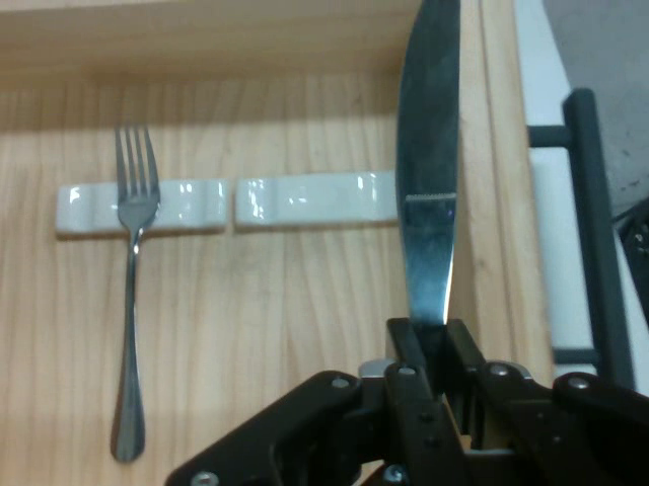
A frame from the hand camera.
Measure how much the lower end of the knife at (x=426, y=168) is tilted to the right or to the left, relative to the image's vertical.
To the right by 1 degree.
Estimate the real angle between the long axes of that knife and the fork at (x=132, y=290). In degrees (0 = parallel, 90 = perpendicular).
18 degrees.
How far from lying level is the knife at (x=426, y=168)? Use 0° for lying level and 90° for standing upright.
22 degrees.
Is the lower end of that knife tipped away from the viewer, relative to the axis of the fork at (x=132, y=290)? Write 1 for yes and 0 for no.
1
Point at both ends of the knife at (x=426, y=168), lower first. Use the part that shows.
(x=429, y=325) and (x=424, y=0)
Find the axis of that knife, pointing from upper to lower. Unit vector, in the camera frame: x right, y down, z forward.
(0.04, 0.99, 0.14)
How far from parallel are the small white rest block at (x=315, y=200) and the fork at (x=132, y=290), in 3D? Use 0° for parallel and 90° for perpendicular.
88 degrees.
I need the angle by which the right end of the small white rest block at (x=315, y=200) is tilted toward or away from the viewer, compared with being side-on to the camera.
Toward the viewer by 4 degrees.
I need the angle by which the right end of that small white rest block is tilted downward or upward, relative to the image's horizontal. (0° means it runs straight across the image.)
Upward by 4 degrees.
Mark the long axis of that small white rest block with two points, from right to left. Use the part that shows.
(x=395, y=195) and (x=235, y=205)
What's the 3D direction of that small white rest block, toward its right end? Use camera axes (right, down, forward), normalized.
(1.00, -0.06, -0.06)
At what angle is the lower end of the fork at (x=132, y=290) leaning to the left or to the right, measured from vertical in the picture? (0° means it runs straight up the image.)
To the left by 2 degrees.
